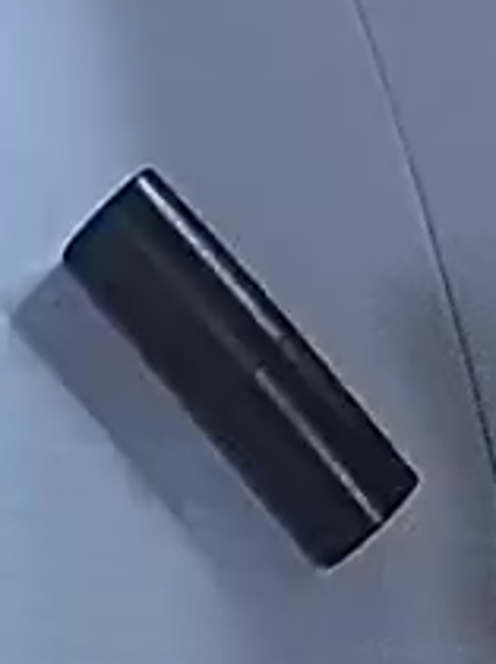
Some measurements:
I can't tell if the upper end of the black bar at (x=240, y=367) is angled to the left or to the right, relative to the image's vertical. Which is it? left
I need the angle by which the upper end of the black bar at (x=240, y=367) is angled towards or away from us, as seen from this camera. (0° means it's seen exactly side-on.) towards by 2 degrees
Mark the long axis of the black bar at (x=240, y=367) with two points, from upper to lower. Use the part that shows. (x=102, y=204) and (x=372, y=535)
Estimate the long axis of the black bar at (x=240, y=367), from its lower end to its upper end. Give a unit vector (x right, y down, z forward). (-0.66, -0.75, -0.02)
